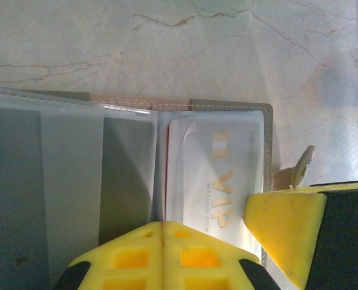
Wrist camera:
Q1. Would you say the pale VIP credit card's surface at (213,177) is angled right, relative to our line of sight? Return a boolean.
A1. True

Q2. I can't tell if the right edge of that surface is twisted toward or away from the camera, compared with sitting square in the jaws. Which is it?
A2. Away from the camera.

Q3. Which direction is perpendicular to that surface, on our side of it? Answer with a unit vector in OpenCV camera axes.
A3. (0.56, 0.06, -0.83)

